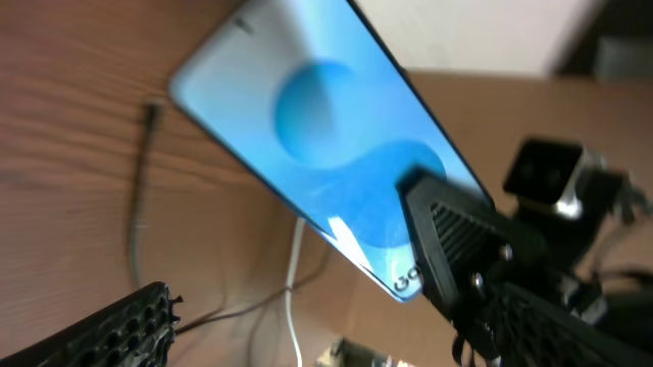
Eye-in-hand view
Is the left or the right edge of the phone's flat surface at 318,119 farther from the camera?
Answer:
the right edge
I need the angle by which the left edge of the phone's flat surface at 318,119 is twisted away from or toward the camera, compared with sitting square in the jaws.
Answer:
toward the camera by 17 degrees
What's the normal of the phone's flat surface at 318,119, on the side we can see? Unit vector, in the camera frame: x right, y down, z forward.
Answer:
(0.28, 0.30, -0.91)
